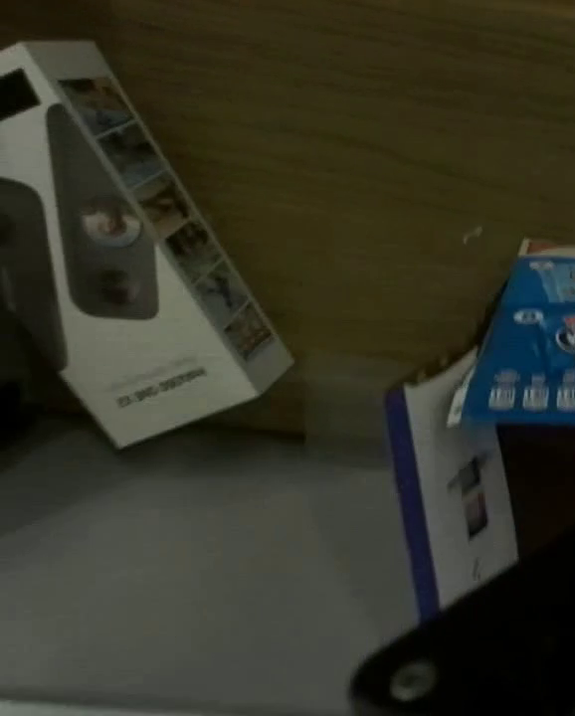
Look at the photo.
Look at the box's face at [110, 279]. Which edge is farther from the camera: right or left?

Left

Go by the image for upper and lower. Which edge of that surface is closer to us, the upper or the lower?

Upper

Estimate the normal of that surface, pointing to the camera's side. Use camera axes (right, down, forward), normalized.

x=-0.37, y=0.40, z=-0.84

